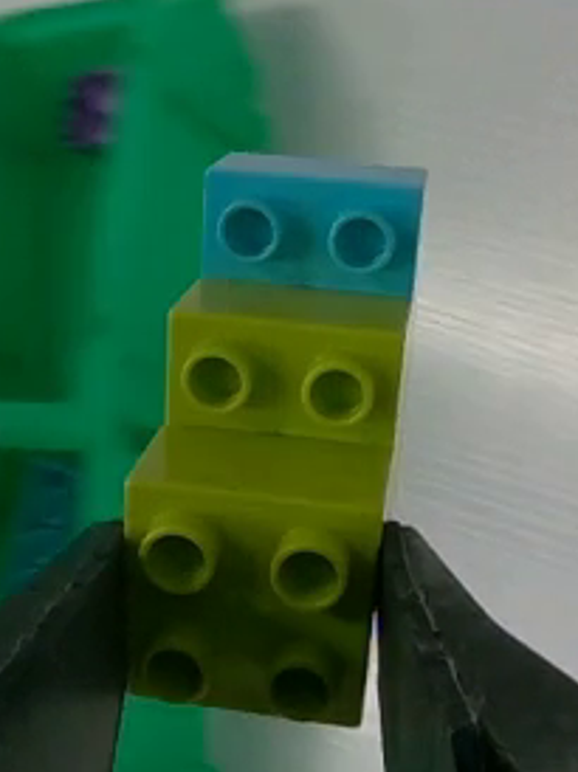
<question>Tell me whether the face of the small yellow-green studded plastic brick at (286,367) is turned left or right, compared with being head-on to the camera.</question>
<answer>left</answer>
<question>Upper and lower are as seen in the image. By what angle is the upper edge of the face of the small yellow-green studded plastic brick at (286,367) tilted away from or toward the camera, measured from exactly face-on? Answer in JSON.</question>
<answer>{"direction": "toward", "degrees": 10}</answer>
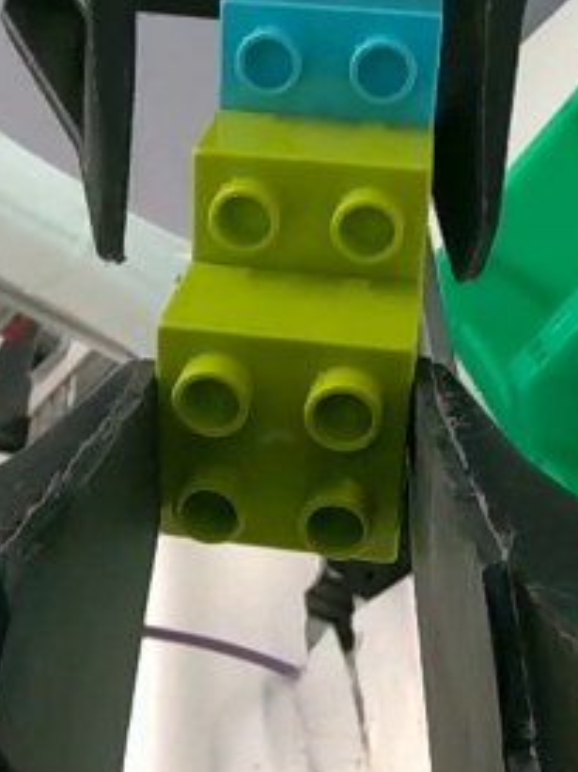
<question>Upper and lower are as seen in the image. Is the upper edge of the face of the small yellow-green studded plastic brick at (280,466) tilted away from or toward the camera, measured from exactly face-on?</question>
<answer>toward</answer>
